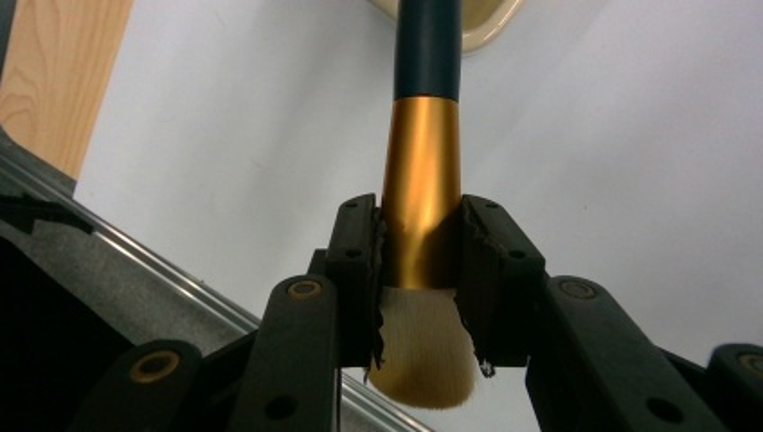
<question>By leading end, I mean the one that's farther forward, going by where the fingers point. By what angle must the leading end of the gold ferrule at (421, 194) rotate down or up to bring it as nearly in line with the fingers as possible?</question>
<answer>turn it down by 69°</answer>
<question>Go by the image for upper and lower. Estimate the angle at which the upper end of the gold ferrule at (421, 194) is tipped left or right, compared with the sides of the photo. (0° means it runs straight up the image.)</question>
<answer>right by 2°</answer>
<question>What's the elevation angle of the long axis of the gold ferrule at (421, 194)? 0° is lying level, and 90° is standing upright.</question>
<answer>24°</answer>
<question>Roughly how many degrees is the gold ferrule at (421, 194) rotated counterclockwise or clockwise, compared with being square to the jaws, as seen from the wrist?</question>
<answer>clockwise by 3°</answer>
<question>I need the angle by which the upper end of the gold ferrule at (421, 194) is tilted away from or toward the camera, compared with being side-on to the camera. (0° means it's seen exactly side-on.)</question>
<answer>away from the camera by 8°</answer>
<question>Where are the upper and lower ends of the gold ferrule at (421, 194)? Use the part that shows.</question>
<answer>(425, 98) and (418, 289)</answer>
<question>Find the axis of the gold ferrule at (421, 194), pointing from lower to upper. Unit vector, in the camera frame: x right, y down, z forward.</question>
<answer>x=0.05, y=-1.00, z=0.07</answer>
